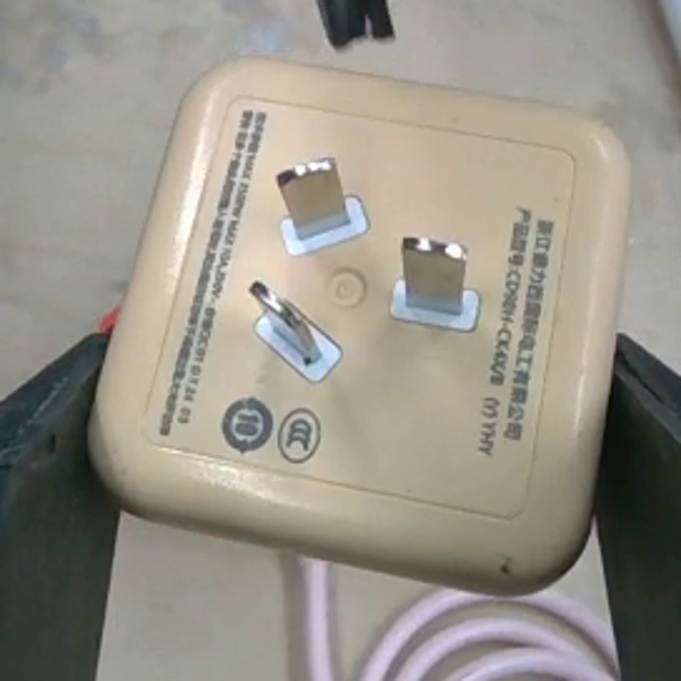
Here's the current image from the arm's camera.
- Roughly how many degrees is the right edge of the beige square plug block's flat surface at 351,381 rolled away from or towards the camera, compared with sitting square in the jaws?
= Towards by 3 degrees
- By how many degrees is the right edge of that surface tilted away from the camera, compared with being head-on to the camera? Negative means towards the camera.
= -4
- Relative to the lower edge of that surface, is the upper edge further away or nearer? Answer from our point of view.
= Further away
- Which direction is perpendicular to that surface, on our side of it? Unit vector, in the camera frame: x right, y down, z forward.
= x=-0.07, y=-0.24, z=-0.97
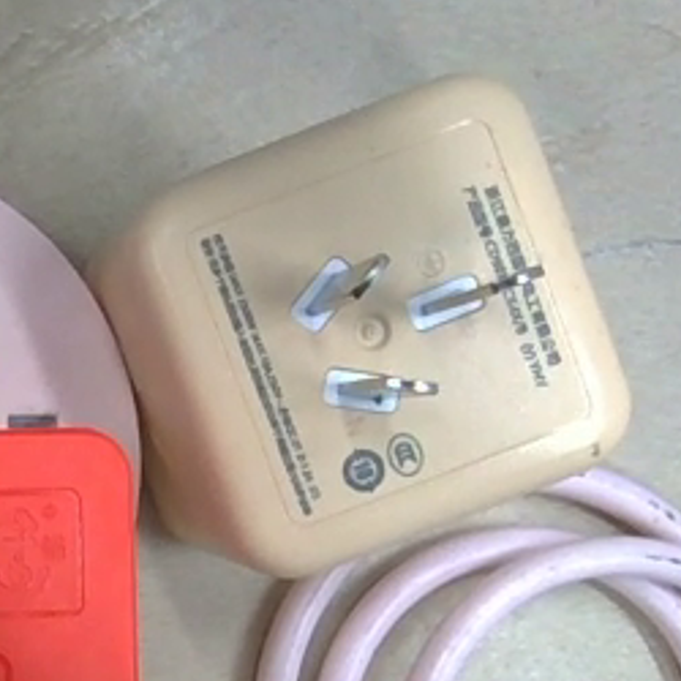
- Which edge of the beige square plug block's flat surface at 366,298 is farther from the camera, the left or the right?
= Right
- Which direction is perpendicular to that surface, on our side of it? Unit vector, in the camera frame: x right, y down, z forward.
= x=0.32, y=-0.09, z=-0.94
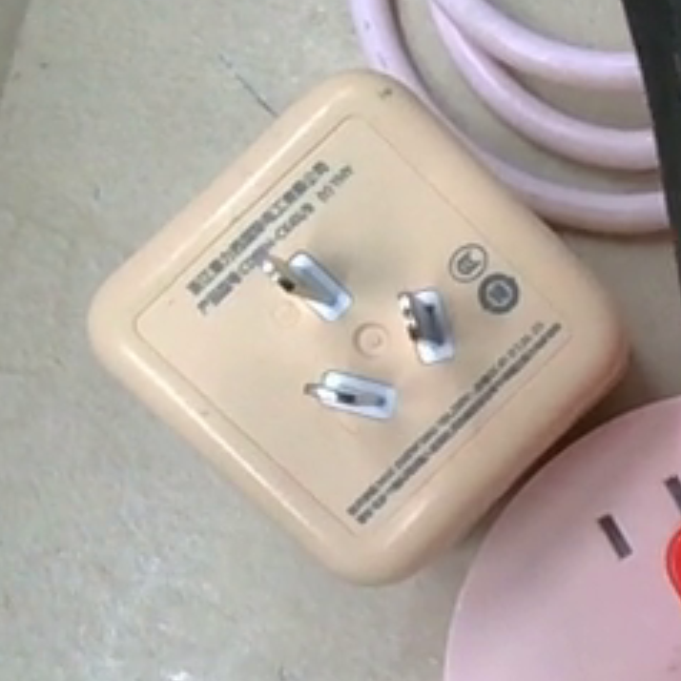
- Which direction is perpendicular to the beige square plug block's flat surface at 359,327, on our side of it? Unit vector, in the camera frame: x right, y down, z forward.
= x=-0.23, y=-0.07, z=-0.97
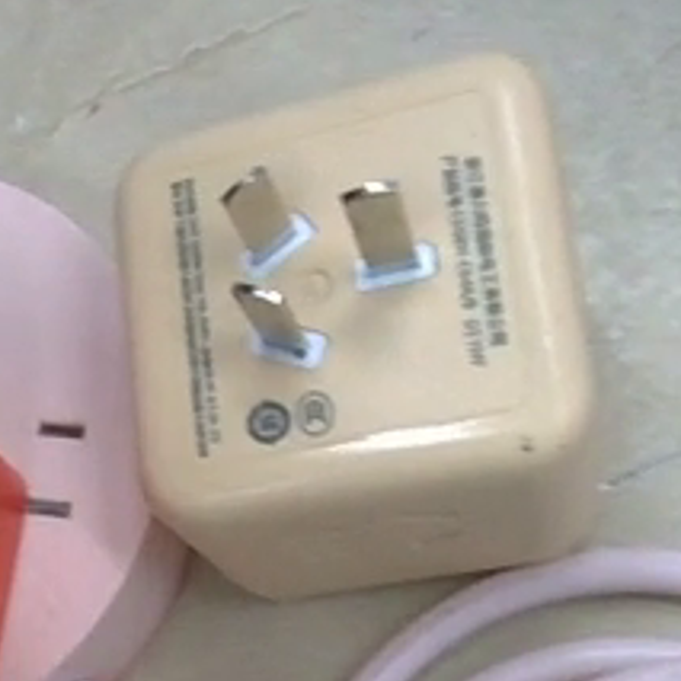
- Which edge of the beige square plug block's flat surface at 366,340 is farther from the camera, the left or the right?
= Left
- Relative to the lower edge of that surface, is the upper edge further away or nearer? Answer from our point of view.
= Further away
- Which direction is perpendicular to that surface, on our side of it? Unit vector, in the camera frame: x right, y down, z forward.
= x=-0.15, y=-0.36, z=-0.92
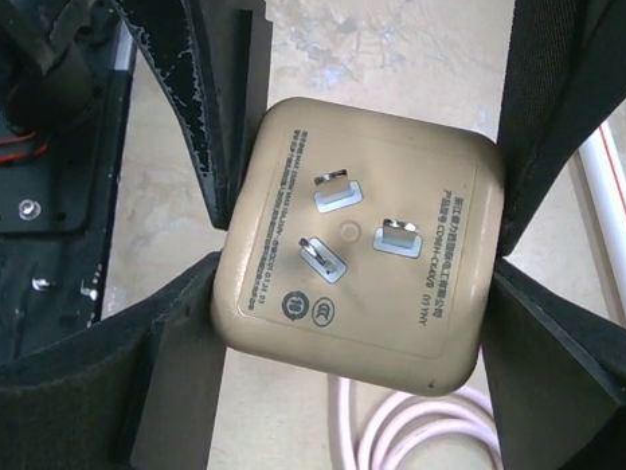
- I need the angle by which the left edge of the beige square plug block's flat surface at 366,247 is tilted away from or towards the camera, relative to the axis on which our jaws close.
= Away by 3 degrees
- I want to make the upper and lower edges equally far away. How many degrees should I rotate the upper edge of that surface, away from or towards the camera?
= Turn it towards the camera by 7 degrees
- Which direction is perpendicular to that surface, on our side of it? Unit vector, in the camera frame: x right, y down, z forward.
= x=-0.12, y=-0.15, z=-0.98
